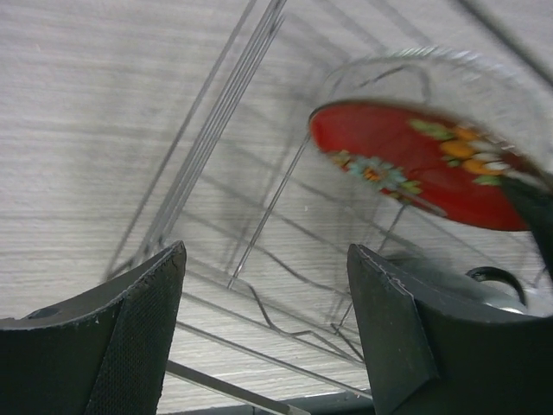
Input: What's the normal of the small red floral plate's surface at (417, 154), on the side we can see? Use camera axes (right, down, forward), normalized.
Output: [-0.46, 0.85, -0.25]
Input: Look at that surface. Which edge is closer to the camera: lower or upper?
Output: The upper edge.
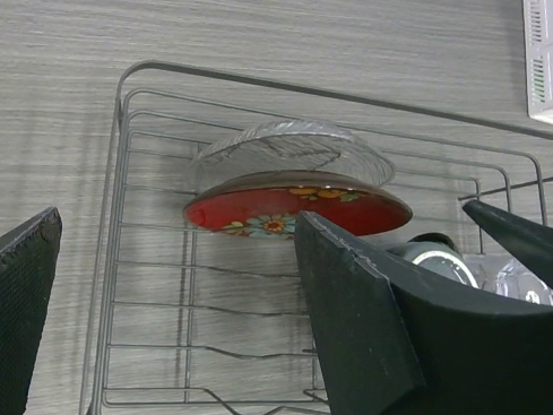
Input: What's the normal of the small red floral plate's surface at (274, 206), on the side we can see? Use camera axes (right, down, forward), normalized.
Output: [0.05, 0.96, -0.26]
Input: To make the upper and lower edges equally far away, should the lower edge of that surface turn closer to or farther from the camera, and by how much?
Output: Turn it closer to the camera by 75 deg.
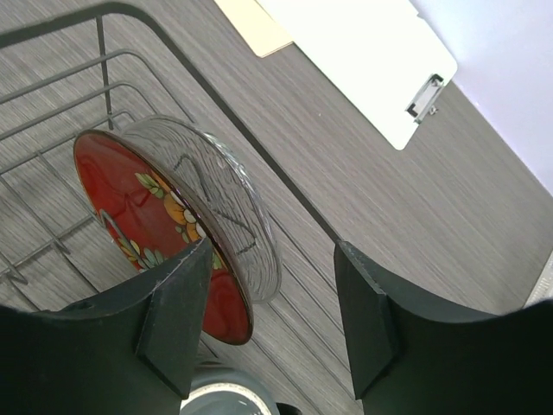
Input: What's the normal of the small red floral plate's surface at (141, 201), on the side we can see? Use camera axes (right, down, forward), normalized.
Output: [-0.53, 0.61, -0.59]
